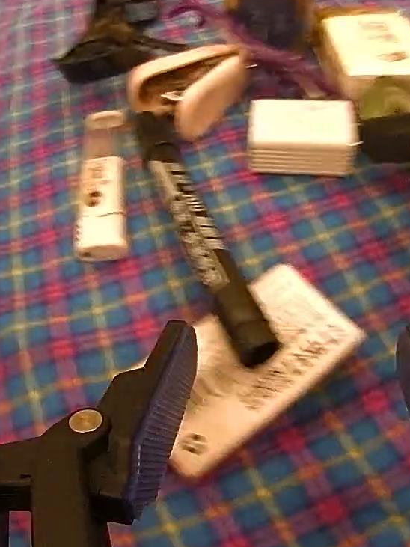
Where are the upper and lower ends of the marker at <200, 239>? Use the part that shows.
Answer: <142, 112> and <264, 363>
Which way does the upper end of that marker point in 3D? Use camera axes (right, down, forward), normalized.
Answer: x=-0.35, y=-0.74, z=0.57
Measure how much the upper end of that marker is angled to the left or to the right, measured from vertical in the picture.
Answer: 26 degrees to the left
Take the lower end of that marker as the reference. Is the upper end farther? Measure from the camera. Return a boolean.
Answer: true
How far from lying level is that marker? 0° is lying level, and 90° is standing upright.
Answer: 4 degrees
